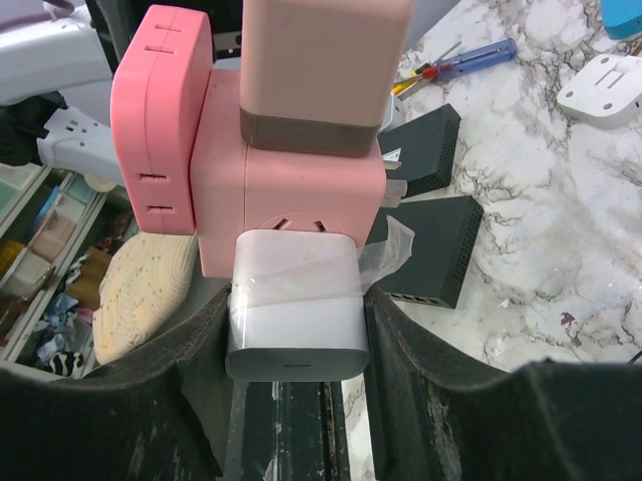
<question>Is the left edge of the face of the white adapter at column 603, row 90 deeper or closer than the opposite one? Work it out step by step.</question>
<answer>Normal (right, down, forward): (-0.73, -0.46, -0.51)
Result: Deeper</answer>
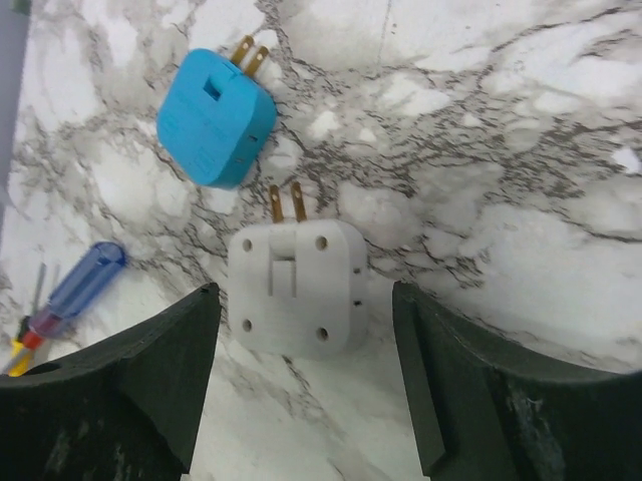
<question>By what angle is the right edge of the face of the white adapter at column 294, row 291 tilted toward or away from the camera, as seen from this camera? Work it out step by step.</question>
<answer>Normal (right, down, forward): (-0.54, -0.04, -0.84)
Result: 37° toward the camera</answer>
